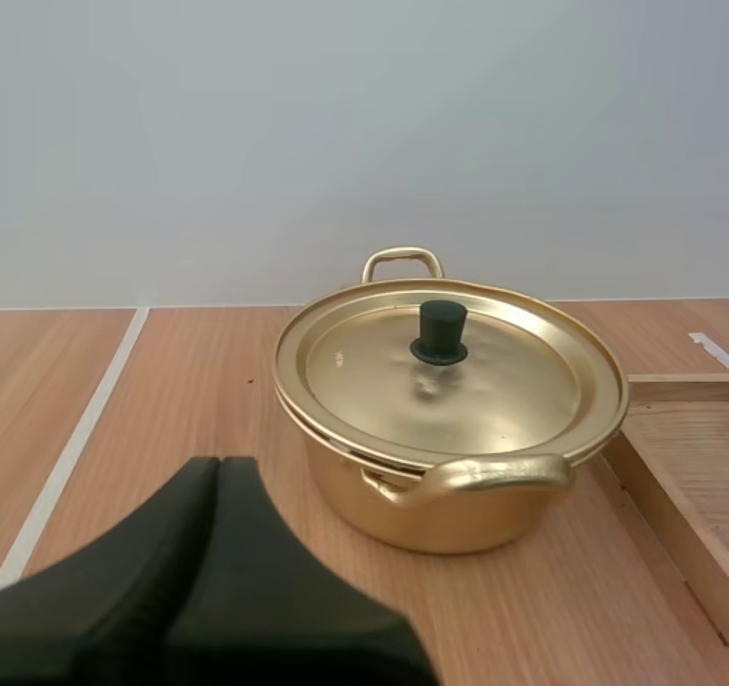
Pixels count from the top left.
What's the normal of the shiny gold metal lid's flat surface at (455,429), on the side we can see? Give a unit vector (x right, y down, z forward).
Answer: x=0.05, y=-0.85, z=-0.52
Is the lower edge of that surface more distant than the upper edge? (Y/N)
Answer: N
